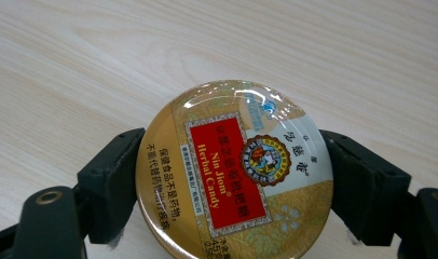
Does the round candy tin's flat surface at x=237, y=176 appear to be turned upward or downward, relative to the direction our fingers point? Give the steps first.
Normal (right, down, forward): x=0.08, y=-0.28, z=-0.96
Fingers: x=-0.05, y=-0.31, z=0.95
Result: up

